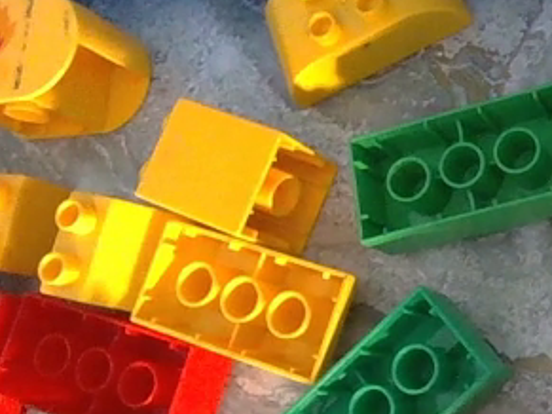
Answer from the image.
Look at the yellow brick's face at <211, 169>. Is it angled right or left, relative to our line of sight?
Left
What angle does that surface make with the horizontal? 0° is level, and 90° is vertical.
1°
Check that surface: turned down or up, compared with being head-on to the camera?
Up
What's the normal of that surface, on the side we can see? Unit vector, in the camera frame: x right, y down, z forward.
x=-0.55, y=-0.25, z=-0.80
